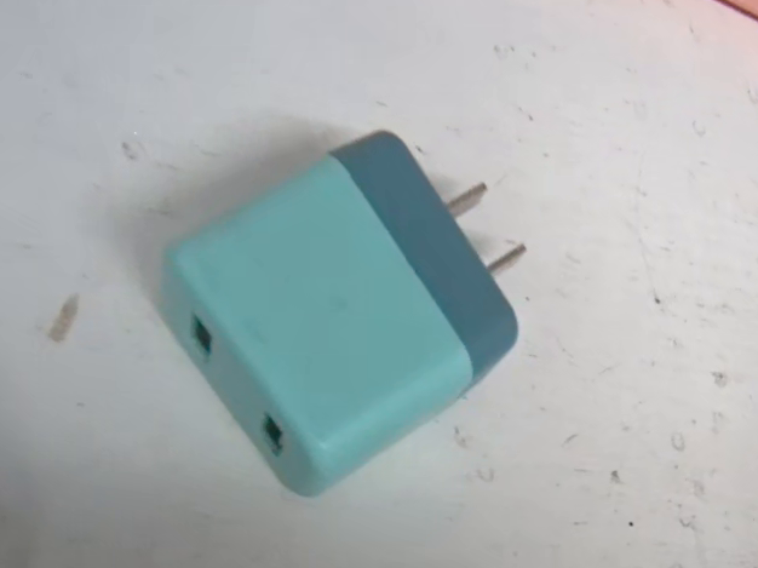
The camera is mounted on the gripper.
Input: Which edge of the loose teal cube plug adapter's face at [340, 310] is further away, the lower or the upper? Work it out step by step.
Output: Normal (right, down, forward): x=0.23, y=-0.40, z=-0.88
Result: The upper edge.
